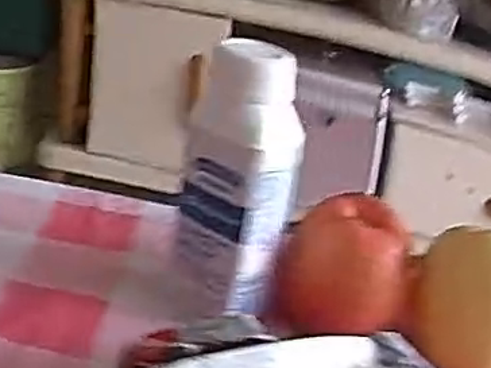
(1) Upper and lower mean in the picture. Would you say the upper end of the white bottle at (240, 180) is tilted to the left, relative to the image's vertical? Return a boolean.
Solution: False
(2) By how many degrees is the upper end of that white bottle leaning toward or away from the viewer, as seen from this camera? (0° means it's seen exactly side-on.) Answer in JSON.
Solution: {"direction": "toward", "degrees": 16}
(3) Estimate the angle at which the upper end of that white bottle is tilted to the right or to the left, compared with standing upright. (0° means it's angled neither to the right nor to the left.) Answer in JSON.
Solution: {"direction": "right", "degrees": 3}
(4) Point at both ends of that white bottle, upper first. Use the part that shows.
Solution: (259, 41) and (209, 318)
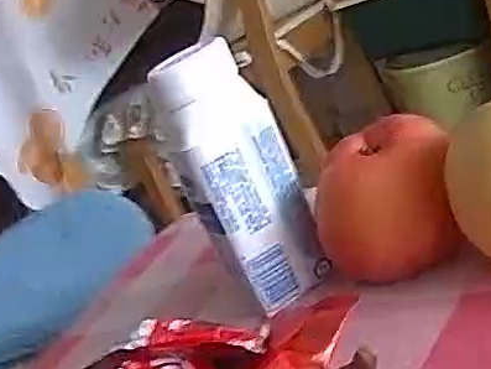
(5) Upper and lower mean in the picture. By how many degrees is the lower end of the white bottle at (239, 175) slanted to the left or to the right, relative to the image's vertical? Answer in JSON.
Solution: {"direction": "right", "degrees": 25}
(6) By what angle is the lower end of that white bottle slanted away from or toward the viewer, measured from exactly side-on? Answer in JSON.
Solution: {"direction": "away", "degrees": 13}
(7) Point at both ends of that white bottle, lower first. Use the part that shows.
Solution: (298, 300) and (185, 50)
